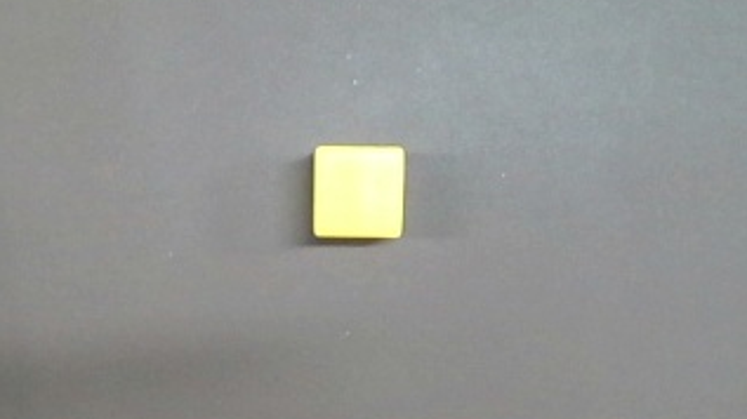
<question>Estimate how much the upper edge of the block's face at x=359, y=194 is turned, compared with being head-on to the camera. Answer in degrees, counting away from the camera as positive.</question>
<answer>5</answer>
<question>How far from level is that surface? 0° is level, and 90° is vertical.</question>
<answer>5 deg</answer>
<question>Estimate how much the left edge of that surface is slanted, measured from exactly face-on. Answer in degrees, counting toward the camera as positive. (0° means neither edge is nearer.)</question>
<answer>3</answer>
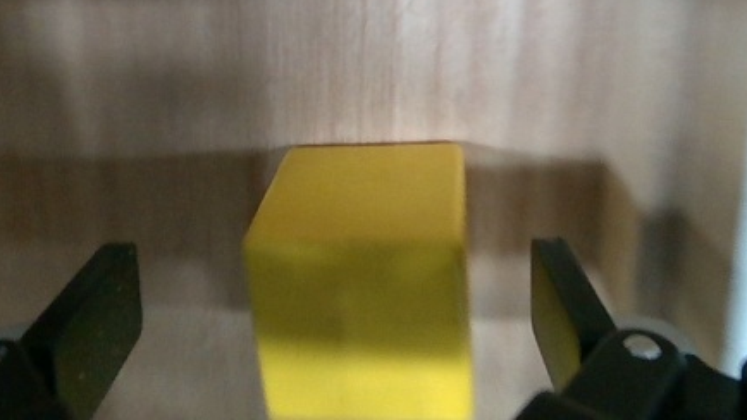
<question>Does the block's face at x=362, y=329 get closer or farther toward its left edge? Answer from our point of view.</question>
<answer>farther</answer>
